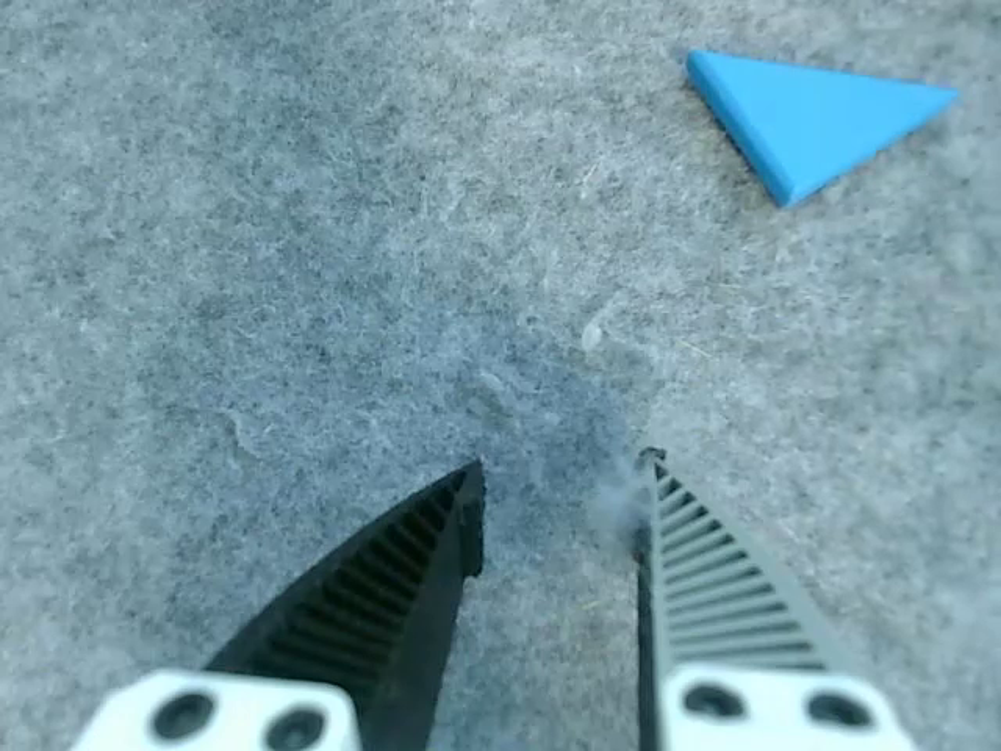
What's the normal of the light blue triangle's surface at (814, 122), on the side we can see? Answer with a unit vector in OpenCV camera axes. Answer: [-0.11, -0.14, -0.98]
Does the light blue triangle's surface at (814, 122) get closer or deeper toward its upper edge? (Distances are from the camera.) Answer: deeper
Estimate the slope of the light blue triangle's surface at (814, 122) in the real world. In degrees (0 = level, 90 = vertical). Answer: 1 degree
